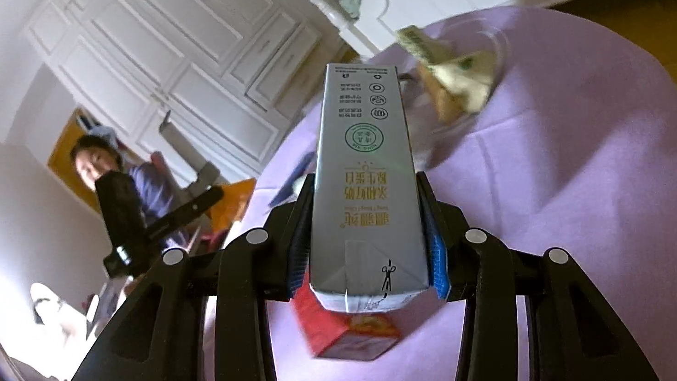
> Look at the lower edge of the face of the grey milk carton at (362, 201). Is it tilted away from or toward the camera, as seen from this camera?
toward the camera
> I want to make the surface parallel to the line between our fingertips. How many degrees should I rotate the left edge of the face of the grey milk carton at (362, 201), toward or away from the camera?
turn it 1 deg away from the camera
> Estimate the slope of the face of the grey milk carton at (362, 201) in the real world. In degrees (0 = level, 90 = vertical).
47 deg
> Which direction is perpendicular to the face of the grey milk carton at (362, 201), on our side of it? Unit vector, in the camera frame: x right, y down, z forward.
[-0.05, -0.46, -0.88]
